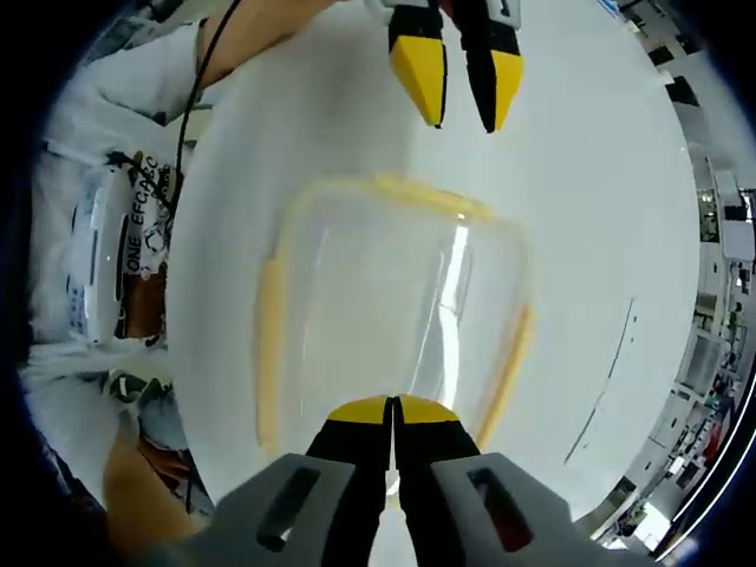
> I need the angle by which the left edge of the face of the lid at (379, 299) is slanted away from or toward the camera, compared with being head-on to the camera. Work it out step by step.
Normal (right, down, forward): x=0.07, y=0.11, z=-0.99
Result: Toward the camera by 5°.
